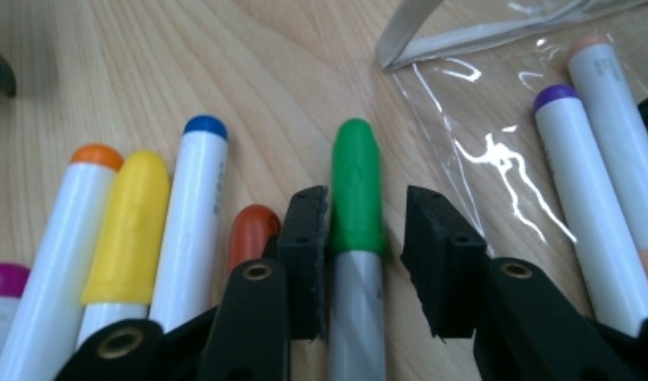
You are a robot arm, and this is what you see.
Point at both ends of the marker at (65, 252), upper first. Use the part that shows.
(95, 143) and (27, 380)

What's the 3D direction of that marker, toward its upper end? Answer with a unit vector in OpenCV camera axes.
(-0.02, -0.92, 0.40)

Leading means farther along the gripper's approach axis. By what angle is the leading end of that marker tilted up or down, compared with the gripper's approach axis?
up by 49°

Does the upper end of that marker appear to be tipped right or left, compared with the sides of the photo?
right

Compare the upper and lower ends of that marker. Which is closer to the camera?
the lower end

